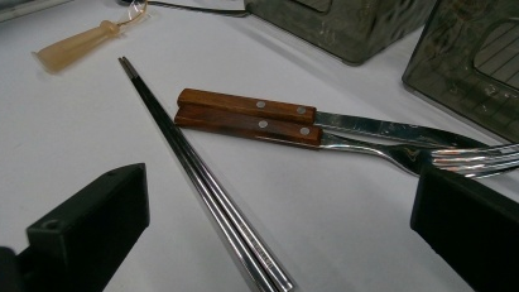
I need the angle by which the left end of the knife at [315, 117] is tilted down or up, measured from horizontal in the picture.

Up by 10 deg

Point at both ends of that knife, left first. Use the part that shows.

[178, 94] and [486, 146]

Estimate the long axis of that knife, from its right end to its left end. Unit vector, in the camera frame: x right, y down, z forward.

[-0.97, -0.19, 0.13]

